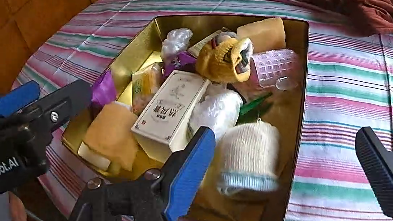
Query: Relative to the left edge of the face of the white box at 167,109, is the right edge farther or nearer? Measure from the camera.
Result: Nearer
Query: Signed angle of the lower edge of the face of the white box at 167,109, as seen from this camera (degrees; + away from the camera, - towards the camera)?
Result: -44
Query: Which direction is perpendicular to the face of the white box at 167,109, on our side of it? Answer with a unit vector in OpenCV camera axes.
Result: [-0.26, -0.65, -0.72]
